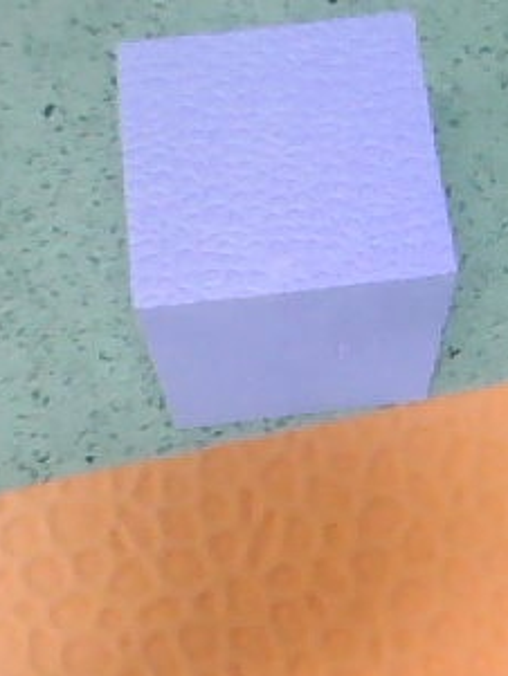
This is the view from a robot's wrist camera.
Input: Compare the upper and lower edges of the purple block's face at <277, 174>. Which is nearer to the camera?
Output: lower
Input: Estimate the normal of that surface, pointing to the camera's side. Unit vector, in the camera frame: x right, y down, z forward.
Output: [-0.07, -0.45, -0.89]
